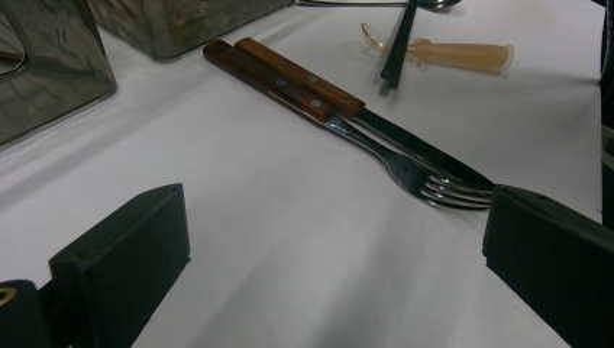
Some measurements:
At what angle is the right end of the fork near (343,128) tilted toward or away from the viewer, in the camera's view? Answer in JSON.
{"direction": "toward", "degrees": 17}
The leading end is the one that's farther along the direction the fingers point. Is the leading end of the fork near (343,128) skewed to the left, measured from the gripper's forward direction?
yes
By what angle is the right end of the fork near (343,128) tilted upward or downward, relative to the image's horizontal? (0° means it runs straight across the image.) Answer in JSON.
{"direction": "down", "degrees": 32}
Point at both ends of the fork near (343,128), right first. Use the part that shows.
(482,217) and (206,42)
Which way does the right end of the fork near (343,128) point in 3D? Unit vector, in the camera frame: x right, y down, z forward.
[0.79, 0.56, -0.25]
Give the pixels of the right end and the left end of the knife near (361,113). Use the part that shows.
(489,191) and (238,39)
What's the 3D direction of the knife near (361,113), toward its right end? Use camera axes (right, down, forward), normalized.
[0.80, 0.55, -0.24]
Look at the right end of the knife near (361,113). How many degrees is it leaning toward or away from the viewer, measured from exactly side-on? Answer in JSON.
{"direction": "toward", "degrees": 14}
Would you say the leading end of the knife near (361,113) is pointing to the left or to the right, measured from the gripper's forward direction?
left
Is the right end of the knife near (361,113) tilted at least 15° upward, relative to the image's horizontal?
no
